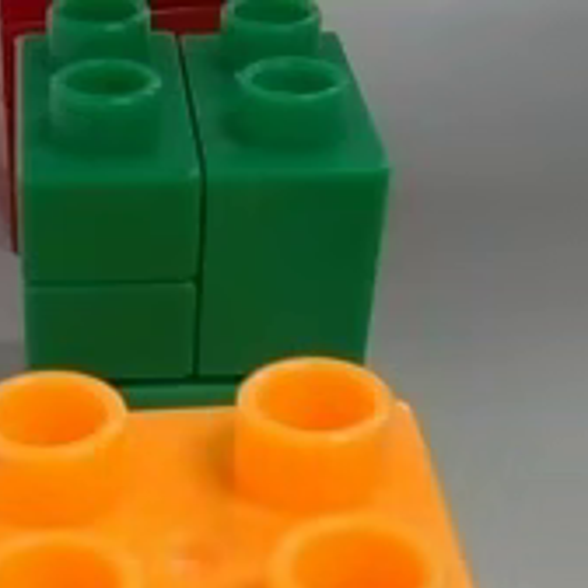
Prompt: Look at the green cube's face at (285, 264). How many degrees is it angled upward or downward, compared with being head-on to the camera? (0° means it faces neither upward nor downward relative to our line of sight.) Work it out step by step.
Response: Normal (right, down, forward): (0.13, 0.48, -0.87)
Result: 28° downward

